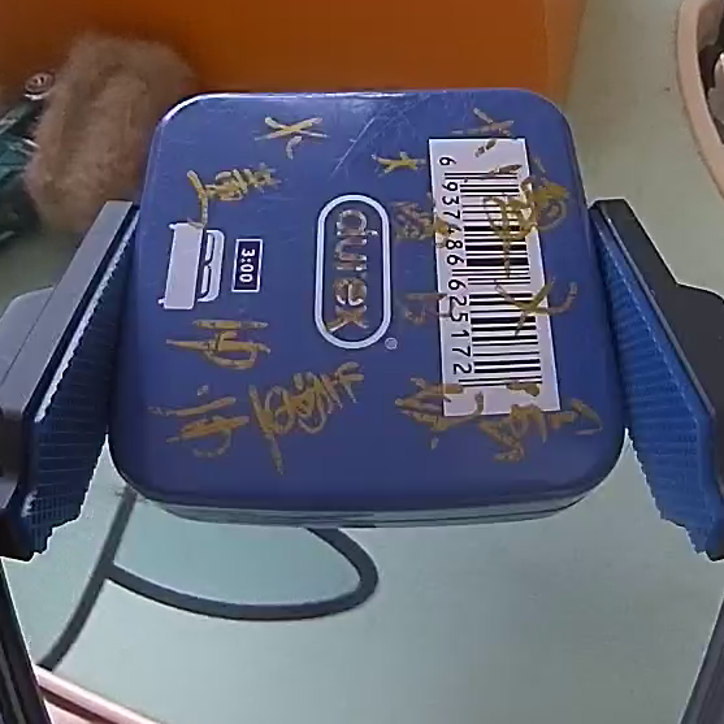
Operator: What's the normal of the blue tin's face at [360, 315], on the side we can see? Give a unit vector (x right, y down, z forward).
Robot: [0.01, -0.35, -0.94]
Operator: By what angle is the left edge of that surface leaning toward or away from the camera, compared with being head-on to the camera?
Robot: toward by 1 deg
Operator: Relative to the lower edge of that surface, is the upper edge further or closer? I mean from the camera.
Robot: further
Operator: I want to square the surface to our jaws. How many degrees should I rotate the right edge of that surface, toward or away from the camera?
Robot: 0 deg
